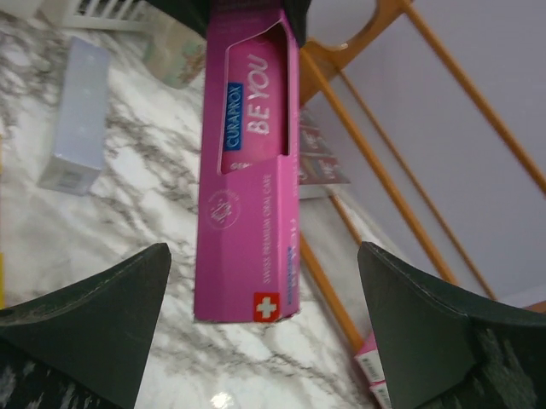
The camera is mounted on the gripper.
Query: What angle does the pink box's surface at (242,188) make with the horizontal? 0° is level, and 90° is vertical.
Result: 63 deg
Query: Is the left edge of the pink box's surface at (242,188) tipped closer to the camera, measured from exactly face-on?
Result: no
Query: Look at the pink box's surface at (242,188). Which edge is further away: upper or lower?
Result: the upper edge
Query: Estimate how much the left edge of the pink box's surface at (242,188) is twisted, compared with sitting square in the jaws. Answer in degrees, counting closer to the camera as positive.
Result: -15
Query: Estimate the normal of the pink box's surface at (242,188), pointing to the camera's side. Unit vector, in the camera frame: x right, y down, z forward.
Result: x=-0.27, y=-0.22, z=-0.94
